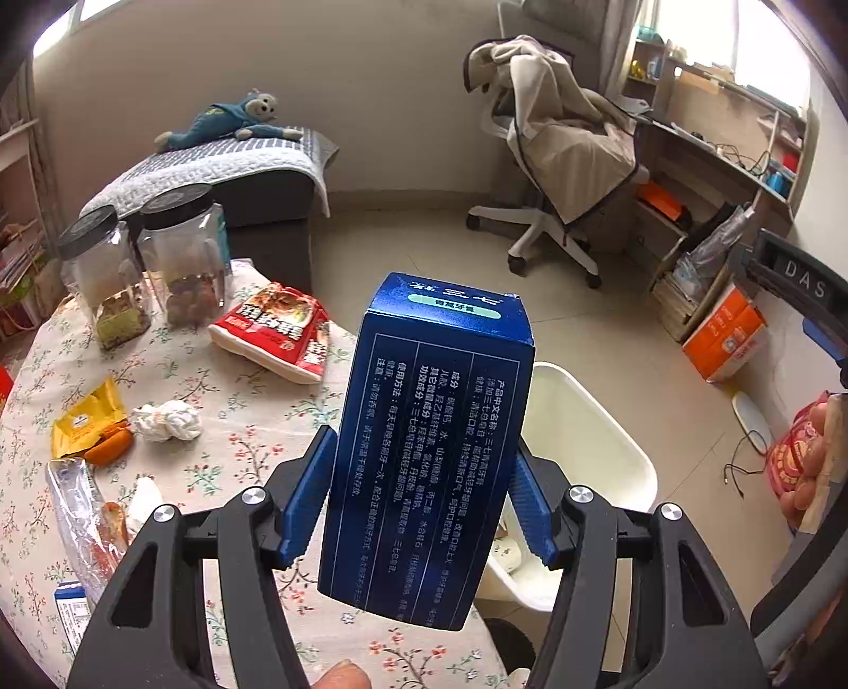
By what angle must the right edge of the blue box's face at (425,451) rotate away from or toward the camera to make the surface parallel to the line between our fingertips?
turn it 3° away from the camera
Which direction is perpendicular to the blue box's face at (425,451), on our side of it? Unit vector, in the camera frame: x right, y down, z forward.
[-0.02, -0.10, -0.99]
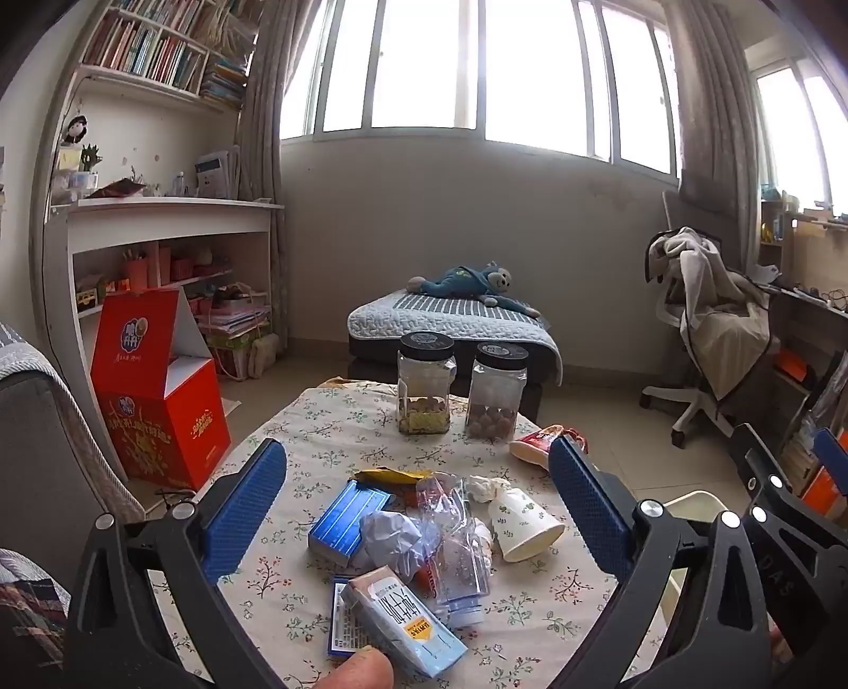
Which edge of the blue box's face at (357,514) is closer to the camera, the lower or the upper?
the lower edge
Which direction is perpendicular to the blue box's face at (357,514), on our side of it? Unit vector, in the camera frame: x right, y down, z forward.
[0.08, -0.94, -0.34]
